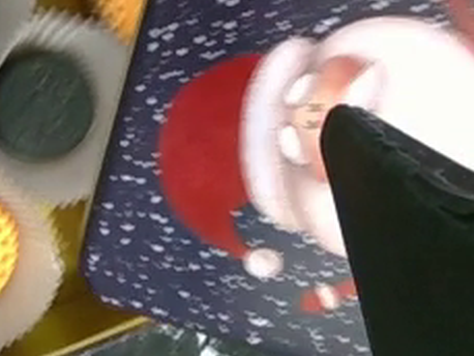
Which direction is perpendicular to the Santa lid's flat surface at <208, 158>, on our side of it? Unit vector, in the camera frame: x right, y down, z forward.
[-0.05, 0.42, -0.91]
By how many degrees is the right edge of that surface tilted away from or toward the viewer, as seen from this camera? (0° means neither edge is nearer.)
toward the viewer by 5 degrees
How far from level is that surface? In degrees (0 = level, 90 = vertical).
41 degrees
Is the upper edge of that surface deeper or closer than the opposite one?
closer
